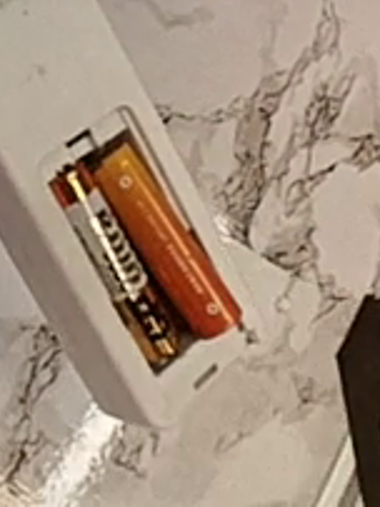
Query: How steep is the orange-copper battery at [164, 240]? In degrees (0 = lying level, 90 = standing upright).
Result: 6 deg.
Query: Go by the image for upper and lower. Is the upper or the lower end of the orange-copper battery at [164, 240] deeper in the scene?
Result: Lower.
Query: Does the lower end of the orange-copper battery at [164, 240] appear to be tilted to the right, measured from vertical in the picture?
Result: Yep.
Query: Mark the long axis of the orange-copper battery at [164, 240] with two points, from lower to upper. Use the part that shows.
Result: [224, 335] and [104, 146]
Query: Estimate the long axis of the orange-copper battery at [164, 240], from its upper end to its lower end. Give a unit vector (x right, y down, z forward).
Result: x=0.52, y=0.82, z=0.24
